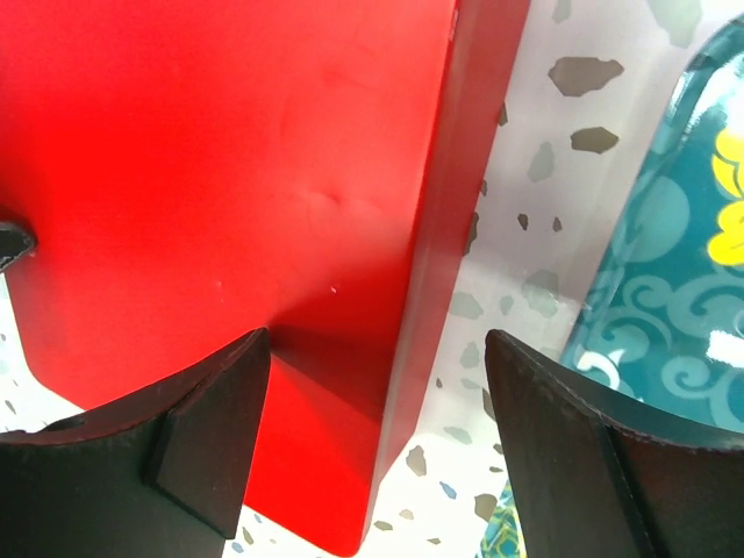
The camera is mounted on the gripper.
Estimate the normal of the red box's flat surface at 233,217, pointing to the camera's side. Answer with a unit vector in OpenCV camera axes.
(-0.45, 0.35, -0.82)
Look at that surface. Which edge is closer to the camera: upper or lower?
upper
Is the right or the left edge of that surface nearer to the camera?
right
